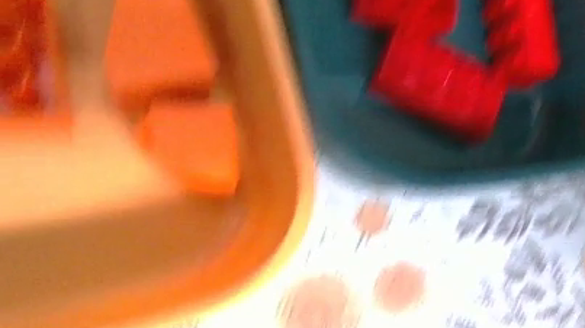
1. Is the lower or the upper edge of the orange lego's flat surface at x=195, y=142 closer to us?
lower
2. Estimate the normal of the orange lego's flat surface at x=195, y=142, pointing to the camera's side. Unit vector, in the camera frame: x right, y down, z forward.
[0.17, -0.18, -0.97]
